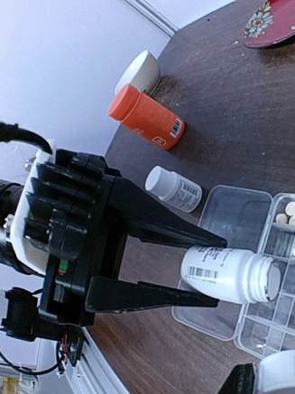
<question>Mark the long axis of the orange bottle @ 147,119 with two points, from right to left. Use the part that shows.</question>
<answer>179,140 and 114,98</answer>
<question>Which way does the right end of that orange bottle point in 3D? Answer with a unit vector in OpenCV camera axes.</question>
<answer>[0.82, 0.38, 0.42]</answer>
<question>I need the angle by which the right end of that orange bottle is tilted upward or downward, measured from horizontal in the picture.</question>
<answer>33° down</answer>
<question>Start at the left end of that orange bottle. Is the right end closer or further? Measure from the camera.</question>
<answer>further</answer>
